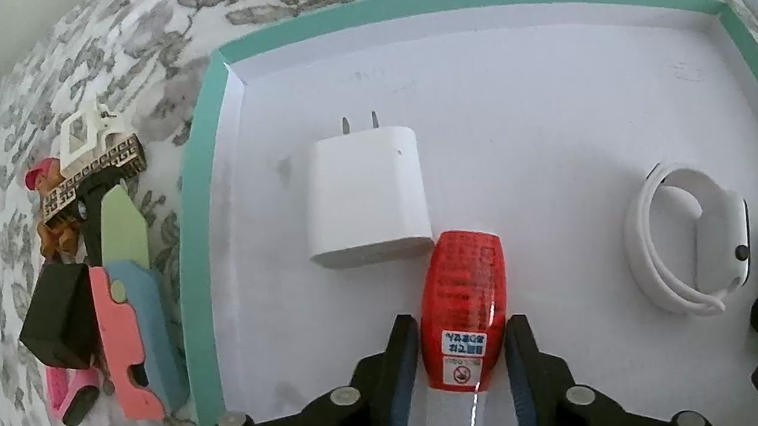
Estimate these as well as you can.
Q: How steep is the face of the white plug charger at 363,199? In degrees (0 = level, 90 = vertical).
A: 1°
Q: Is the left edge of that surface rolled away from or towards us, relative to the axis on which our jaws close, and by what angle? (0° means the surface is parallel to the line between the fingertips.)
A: 0°
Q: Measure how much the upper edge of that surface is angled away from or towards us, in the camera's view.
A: away from us by 22°
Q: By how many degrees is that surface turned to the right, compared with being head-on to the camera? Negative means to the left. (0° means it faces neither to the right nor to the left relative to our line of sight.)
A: -13
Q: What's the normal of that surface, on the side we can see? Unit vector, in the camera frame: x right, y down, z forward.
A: x=-0.18, y=-0.32, z=-0.93
